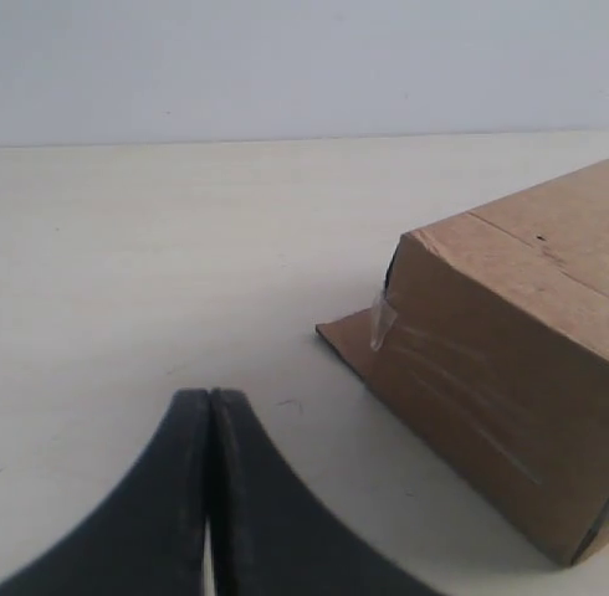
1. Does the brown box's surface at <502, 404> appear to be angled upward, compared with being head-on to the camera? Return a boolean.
False
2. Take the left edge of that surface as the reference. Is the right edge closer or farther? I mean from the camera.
Closer
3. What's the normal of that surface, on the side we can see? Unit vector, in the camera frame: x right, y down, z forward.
x=-0.81, y=0.28, z=-0.52
